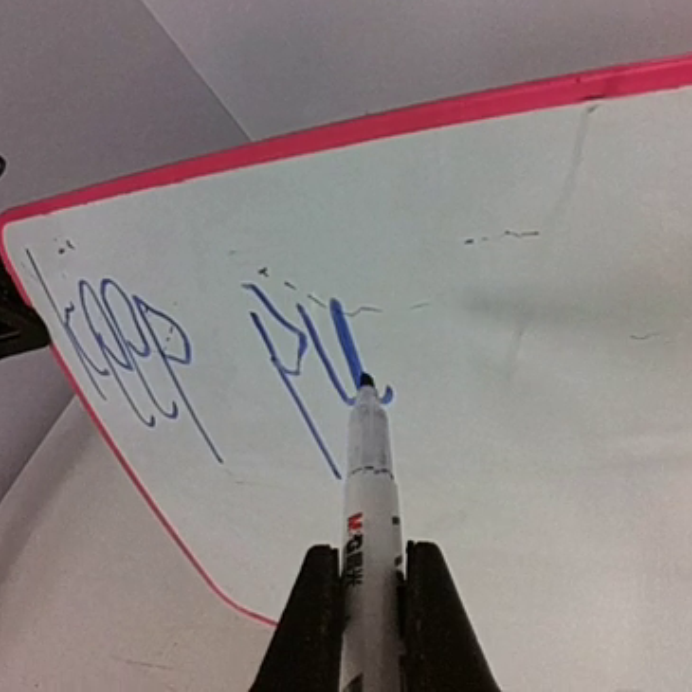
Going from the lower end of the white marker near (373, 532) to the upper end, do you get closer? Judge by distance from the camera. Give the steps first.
Ends: upper (372, 374); lower (373, 691)
Axis, lower to upper (right, down, forward): (0.04, -0.34, 0.94)
Result: no

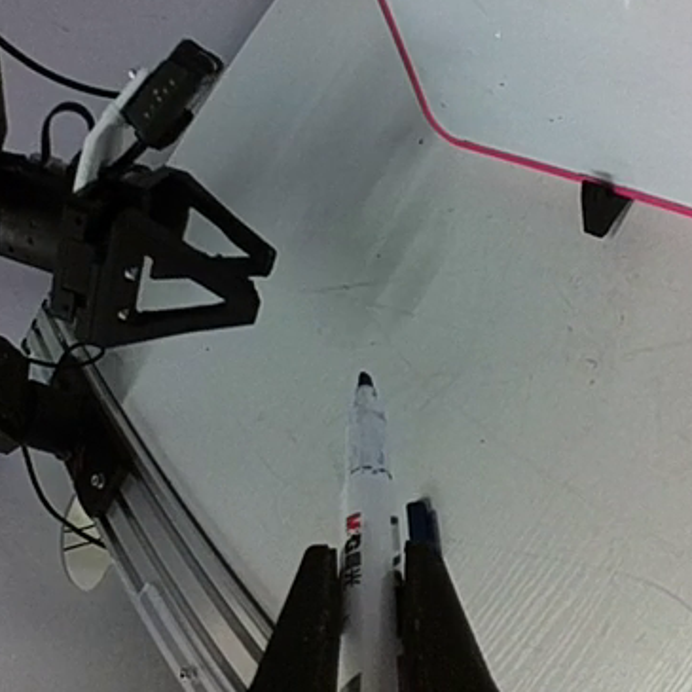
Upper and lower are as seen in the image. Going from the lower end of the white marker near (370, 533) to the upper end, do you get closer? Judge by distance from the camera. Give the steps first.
Ends: upper (371, 374); lower (369, 691)
Axis, lower to upper (right, down, forward): (0.04, -0.46, 0.89)
Result: no

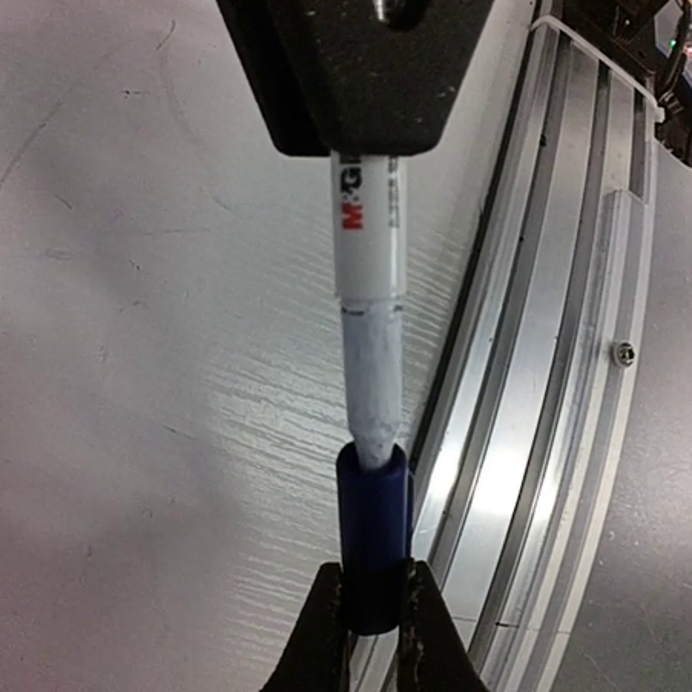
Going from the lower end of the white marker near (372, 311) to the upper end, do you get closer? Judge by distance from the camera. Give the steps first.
Ends: upper (366, 153); lower (378, 470)
Axis, lower to upper (right, down, forward): (-0.05, -0.94, -0.34)
Result: yes

